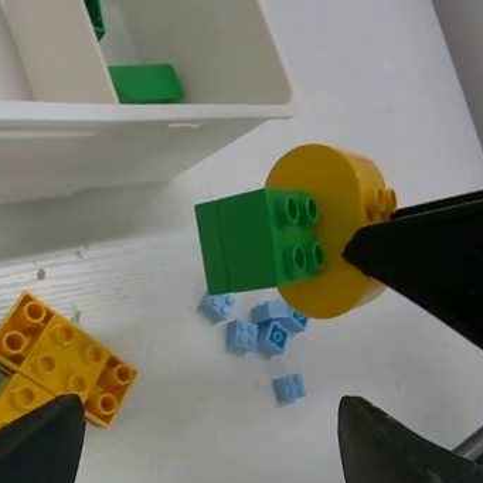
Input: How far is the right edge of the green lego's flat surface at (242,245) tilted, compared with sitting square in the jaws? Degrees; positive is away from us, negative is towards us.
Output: -32
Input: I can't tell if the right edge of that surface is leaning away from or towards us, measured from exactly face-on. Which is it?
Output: Towards.
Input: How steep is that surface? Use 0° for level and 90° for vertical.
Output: 76 degrees.
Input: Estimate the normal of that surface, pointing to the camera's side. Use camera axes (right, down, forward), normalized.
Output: (-0.53, 0.04, -0.85)
